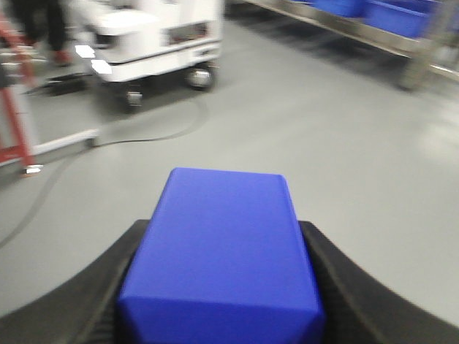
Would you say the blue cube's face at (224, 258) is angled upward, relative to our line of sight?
Yes
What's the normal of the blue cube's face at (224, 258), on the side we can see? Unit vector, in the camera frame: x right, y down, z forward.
[0.05, -0.88, -0.48]
